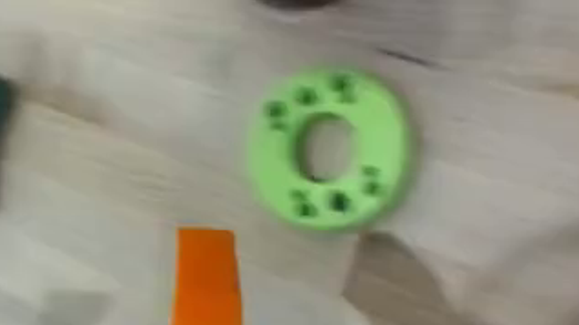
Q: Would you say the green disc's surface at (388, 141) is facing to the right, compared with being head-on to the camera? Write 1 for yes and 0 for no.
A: 0
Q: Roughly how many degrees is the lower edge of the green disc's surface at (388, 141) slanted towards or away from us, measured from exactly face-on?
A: towards us by 9°
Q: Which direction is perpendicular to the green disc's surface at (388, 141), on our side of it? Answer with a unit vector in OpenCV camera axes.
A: (-0.31, -0.13, -0.94)
